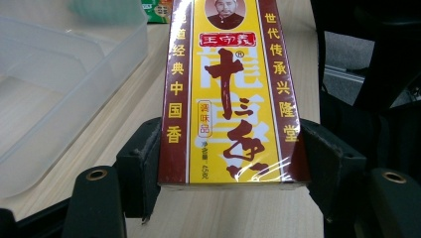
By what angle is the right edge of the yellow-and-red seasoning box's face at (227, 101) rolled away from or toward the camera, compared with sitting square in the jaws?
0°
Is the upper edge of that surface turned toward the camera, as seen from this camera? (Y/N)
N
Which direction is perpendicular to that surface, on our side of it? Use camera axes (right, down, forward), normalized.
[0.00, -0.40, -0.92]
